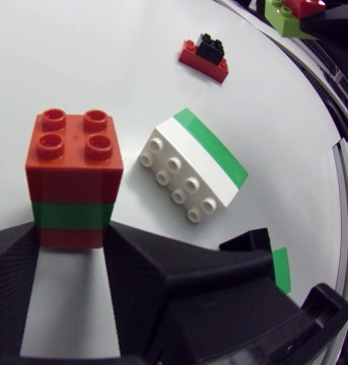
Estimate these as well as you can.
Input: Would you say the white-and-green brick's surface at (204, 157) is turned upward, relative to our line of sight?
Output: yes
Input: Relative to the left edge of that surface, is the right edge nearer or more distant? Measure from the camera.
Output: more distant
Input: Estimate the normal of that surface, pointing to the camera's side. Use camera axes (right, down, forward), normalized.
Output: [0.45, -0.44, -0.78]
